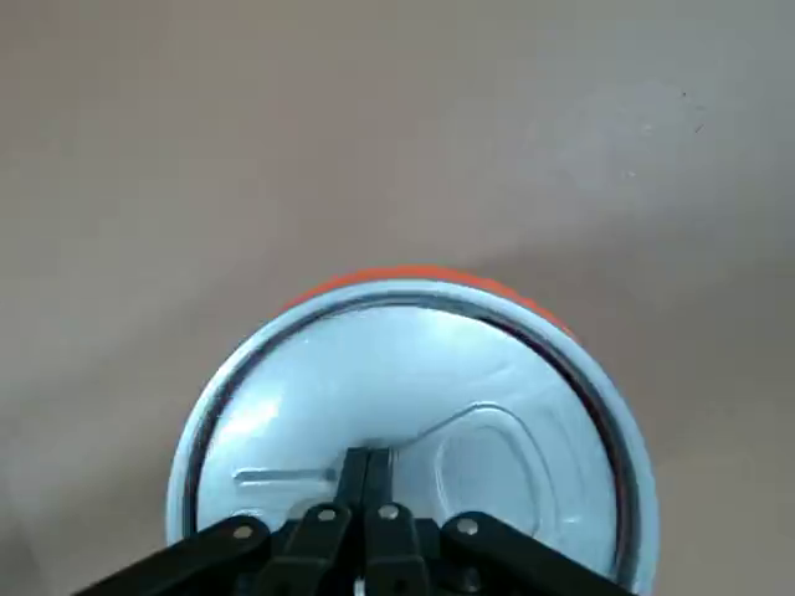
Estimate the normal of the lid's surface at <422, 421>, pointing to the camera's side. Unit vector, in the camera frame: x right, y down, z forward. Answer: (-0.04, -0.01, -1.00)
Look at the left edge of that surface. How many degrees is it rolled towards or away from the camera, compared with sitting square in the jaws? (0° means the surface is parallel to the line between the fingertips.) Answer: away from the camera by 2 deg
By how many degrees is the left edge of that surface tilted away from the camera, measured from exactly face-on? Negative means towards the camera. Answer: 0
